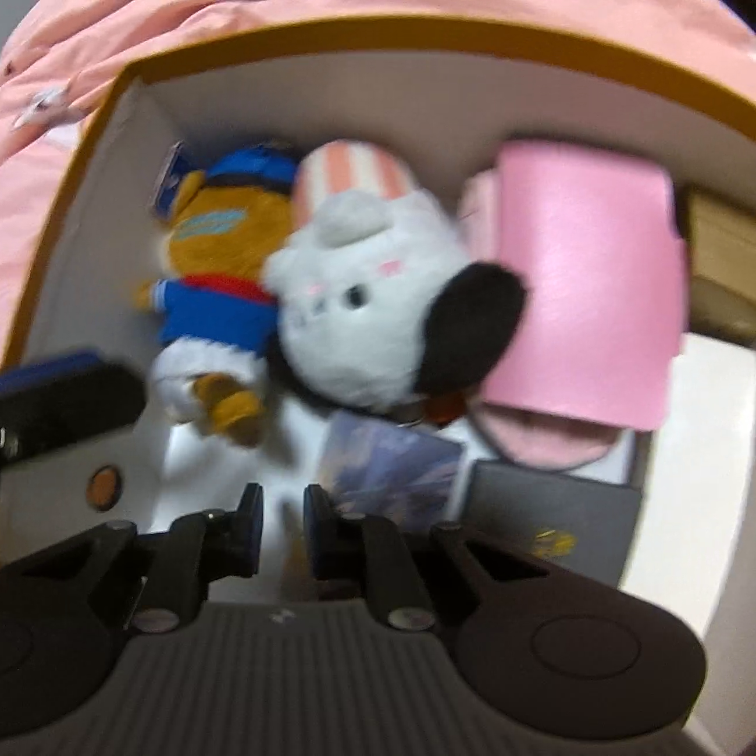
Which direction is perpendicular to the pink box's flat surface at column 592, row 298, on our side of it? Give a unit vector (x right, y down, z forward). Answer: (-0.23, -0.05, -0.97)
